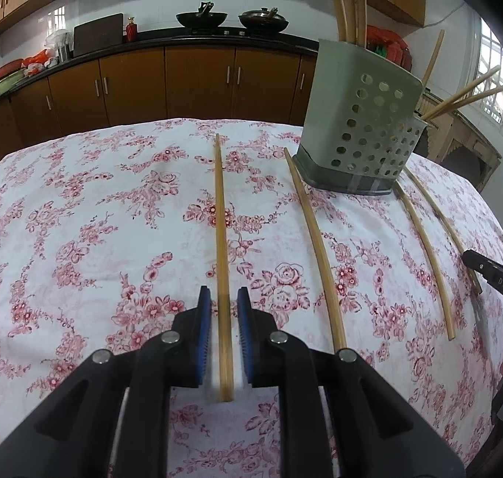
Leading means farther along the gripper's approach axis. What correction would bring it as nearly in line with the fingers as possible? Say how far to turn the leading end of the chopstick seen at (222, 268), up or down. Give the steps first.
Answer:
Ends: upper (217, 134); lower (227, 402)
Axis, lower to upper (right, down, forward): [-0.11, -0.77, 0.62]
Fingers: [-0.13, -0.26, 0.96]
Result: Turn it down by 36 deg
